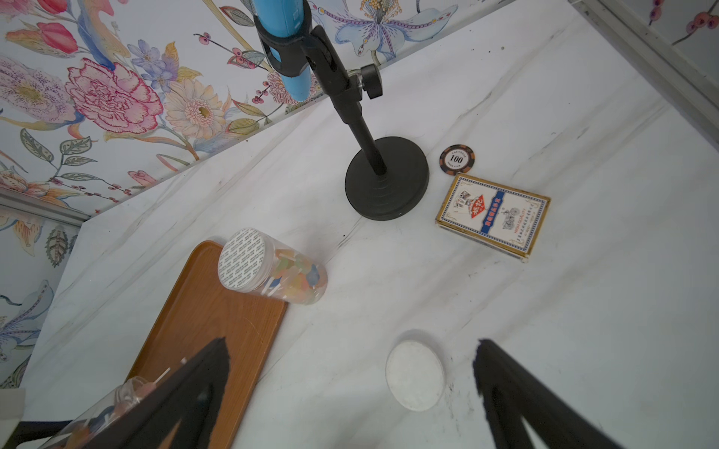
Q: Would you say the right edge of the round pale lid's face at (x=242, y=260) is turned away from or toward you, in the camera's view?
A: toward me
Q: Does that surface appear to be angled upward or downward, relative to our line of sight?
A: upward
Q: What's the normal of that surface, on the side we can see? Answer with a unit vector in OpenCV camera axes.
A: x=-0.37, y=-0.36, z=-0.86
